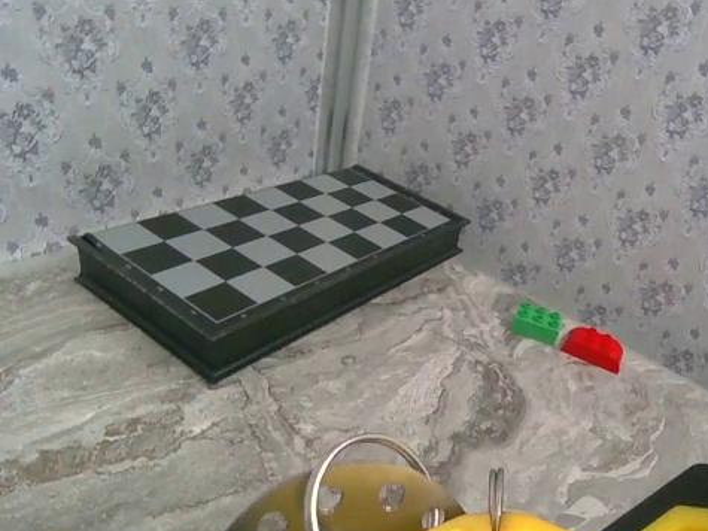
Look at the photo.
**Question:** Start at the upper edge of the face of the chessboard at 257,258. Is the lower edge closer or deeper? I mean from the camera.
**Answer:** closer

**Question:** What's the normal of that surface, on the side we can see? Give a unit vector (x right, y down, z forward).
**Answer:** (0.13, -0.85, -0.51)

